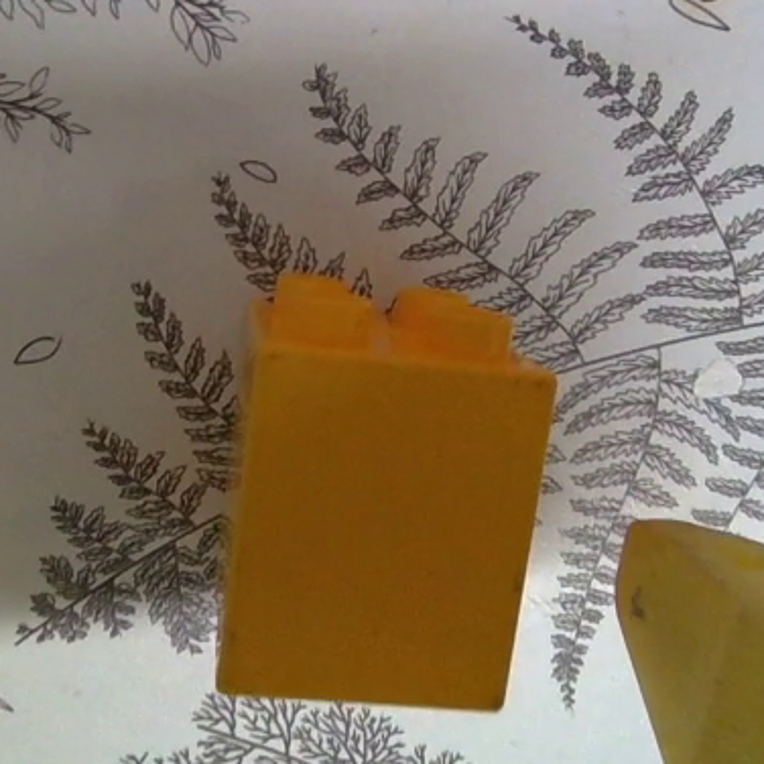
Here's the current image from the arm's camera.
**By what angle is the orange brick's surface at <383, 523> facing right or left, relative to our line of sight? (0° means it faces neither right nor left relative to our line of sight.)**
right by 12 degrees

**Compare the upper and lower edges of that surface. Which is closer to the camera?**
the upper edge

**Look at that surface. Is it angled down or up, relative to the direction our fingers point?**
up

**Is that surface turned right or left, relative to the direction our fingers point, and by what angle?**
right by 5 degrees

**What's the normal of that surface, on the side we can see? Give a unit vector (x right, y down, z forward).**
[0.19, 0.29, -0.94]

